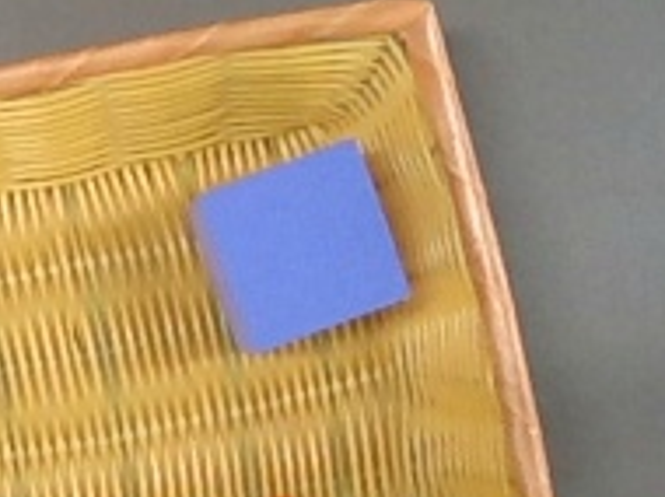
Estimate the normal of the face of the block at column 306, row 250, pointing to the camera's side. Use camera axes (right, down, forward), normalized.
[0.15, -0.07, -0.99]

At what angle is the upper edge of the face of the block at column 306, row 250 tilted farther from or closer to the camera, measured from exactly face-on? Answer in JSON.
{"direction": "farther", "degrees": 4}

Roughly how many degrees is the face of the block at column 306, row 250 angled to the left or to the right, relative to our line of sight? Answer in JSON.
{"direction": "right", "degrees": 8}

